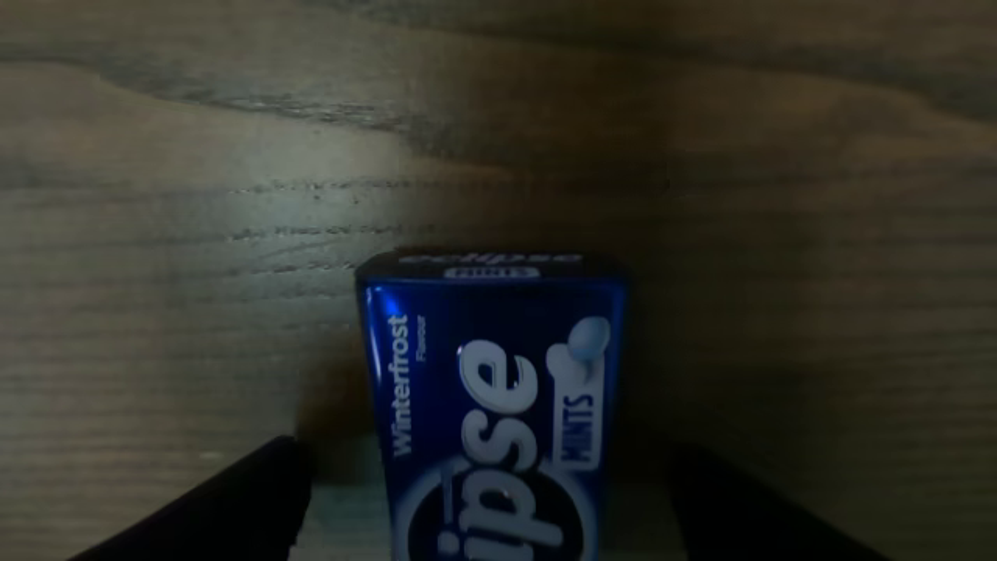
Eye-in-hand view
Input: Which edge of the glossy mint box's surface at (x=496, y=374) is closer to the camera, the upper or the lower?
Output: the upper edge
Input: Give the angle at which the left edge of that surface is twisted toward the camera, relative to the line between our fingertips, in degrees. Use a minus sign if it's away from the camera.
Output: -1
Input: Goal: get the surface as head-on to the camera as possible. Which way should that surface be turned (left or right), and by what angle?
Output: turn it right by 1°
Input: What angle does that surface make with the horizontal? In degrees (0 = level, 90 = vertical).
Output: 3°
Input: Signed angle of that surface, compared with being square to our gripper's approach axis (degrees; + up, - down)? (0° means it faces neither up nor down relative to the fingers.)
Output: 19
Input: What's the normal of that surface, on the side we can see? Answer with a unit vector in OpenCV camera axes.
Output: [-0.02, 0.16, -0.99]
